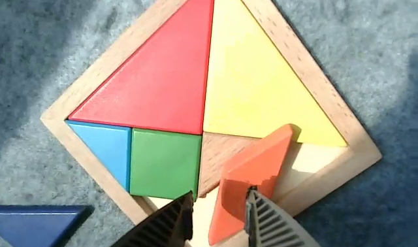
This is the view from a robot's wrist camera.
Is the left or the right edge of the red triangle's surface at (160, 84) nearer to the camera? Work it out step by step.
Normal (right, down, forward): x=-0.11, y=0.13, z=-0.99
Result: right

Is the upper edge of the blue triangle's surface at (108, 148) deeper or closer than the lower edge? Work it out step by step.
Normal (right, down, forward): x=-0.11, y=0.14, z=-0.98
Result: closer

